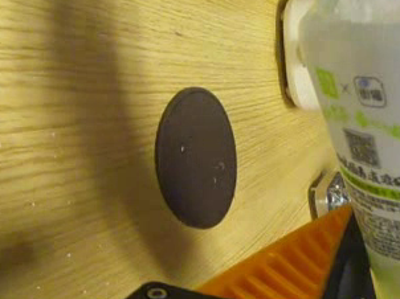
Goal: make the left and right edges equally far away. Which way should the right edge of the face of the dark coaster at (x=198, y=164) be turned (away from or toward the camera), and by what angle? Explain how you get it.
Normal (right, down, forward): [0.84, 0.03, -0.54]
Result: turn it toward the camera by 57°
